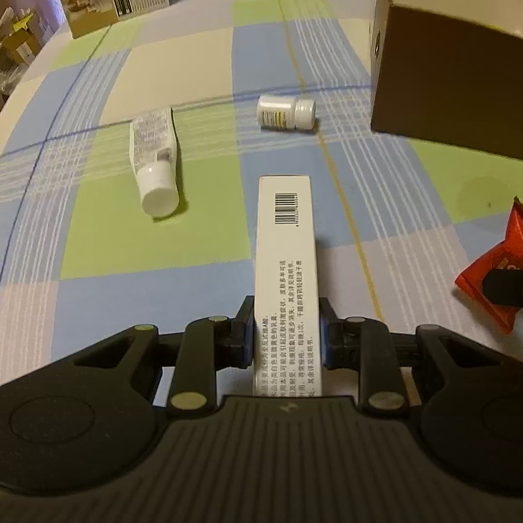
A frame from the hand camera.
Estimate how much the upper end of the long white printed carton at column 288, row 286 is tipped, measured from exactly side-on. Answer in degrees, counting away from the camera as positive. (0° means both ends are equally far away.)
23
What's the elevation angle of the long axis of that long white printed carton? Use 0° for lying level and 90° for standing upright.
1°
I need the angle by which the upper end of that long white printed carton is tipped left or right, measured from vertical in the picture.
3° left
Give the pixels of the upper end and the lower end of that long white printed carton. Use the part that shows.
column 282, row 175 and column 293, row 397
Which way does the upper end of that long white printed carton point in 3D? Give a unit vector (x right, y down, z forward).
x=-0.01, y=-0.91, z=0.42
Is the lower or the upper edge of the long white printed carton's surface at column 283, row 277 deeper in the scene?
the upper edge
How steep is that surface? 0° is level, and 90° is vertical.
2°
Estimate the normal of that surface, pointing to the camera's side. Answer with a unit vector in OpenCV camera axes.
x=-0.06, y=-0.42, z=-0.91
